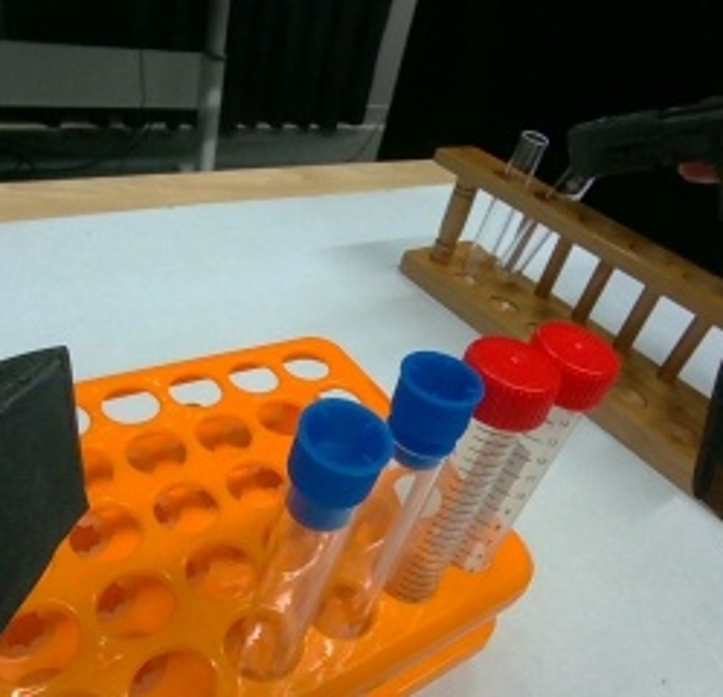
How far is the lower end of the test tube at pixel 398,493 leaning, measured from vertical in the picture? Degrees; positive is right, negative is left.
-23
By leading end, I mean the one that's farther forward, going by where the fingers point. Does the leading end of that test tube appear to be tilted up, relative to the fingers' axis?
no
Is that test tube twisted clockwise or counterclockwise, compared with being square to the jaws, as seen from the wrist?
clockwise
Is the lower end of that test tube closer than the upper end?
no
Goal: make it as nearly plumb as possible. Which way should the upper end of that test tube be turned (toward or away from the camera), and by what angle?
turn it toward the camera by 4 degrees
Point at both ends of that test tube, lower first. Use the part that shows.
336,639 and 455,356
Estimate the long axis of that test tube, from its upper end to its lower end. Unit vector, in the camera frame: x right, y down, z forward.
(-0.26, 0.82, 0.51)
